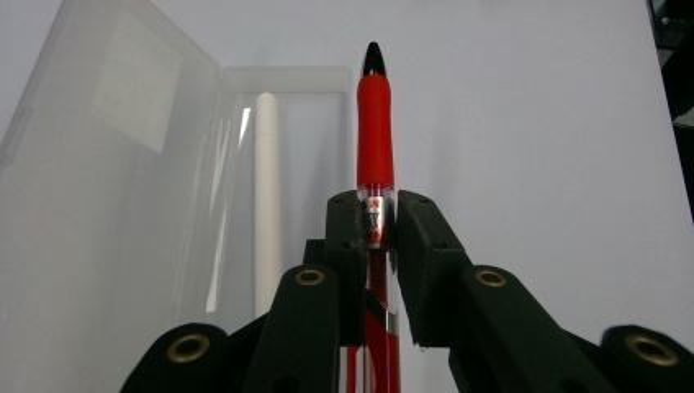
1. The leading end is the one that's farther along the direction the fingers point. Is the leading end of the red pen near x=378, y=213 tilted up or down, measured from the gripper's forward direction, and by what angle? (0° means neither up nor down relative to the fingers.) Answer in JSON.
{"direction": "up", "degrees": 59}
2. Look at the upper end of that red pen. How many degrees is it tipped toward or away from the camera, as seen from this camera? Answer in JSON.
{"direction": "away", "degrees": 14}
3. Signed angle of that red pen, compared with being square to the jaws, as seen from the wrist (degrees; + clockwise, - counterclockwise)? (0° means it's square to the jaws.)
-1
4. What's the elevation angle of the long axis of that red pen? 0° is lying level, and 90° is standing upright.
8 deg.
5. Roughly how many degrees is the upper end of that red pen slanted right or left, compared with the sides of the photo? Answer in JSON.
{"direction": "left", "degrees": 2}
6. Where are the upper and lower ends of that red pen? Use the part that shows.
x=371, y=43 and x=385, y=392
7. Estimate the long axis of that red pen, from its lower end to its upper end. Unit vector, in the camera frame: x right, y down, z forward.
[-0.02, -0.97, 0.24]
